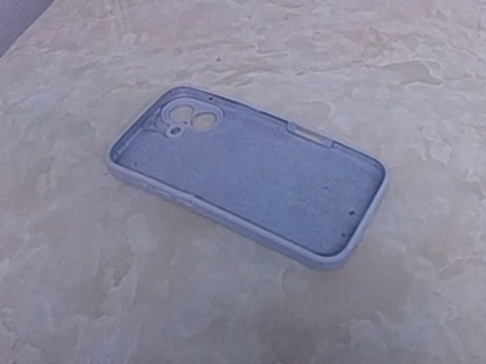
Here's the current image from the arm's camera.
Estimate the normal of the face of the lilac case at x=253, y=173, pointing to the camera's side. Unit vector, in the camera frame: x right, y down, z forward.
[-0.05, -0.64, -0.77]
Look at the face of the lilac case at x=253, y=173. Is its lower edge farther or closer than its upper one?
Closer
